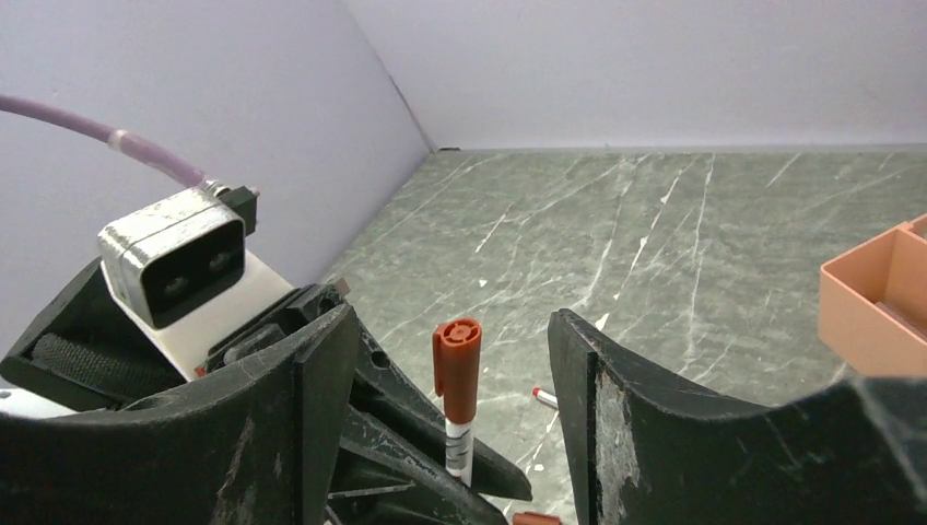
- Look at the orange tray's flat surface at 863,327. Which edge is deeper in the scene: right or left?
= left
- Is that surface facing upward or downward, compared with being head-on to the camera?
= down
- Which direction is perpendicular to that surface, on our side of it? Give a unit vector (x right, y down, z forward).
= (-0.87, 0.48, 0.10)
